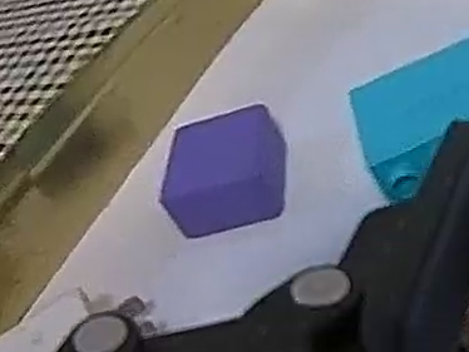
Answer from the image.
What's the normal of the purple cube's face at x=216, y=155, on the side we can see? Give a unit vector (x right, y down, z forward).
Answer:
[-0.40, -0.61, -0.68]
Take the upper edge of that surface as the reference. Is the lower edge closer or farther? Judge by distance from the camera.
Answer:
Closer
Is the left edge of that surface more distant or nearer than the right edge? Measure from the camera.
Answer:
More distant
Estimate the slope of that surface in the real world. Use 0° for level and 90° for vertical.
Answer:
10°
